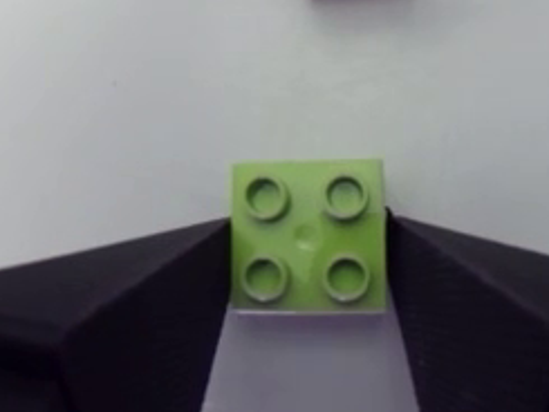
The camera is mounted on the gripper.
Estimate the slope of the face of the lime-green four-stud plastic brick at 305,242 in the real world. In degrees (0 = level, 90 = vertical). 4°
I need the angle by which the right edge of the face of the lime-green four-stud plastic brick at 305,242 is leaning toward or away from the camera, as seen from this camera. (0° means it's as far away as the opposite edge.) toward the camera by 4°
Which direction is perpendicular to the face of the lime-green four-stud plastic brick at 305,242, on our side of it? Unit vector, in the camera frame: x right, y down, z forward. [-0.14, -0.05, -0.99]
